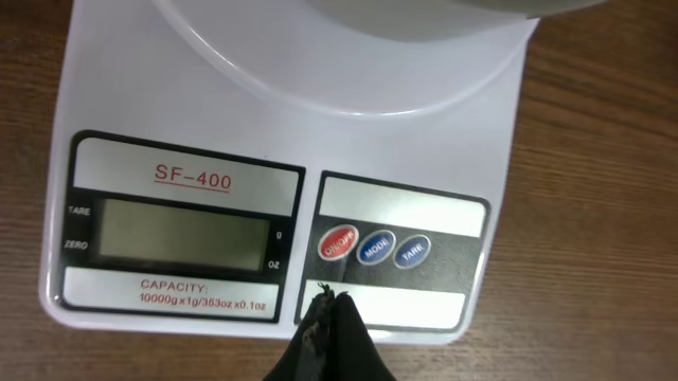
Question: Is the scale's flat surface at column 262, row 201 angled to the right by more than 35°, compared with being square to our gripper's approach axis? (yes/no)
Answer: No

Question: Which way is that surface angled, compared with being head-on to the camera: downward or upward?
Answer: Down

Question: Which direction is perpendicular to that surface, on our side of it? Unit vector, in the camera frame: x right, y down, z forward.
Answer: [0.23, 0.13, -0.97]

